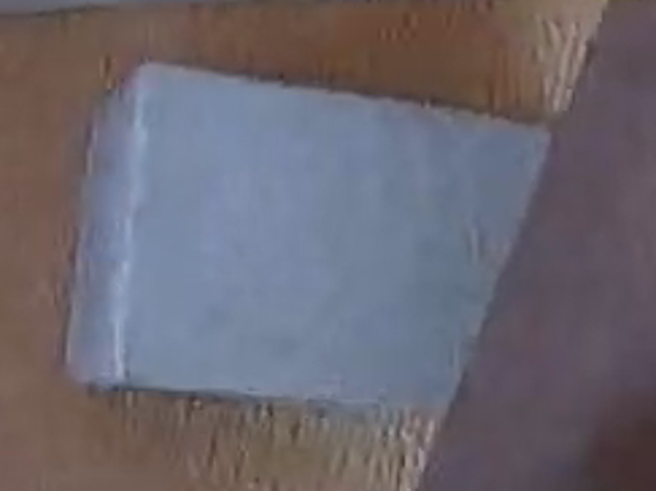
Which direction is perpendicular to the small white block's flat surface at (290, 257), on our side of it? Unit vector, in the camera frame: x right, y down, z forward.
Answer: (0.19, 0.03, -0.98)
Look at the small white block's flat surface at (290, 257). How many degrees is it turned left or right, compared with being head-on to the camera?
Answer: right by 10°
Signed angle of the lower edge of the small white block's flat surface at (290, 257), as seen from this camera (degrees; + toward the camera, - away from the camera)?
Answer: -2
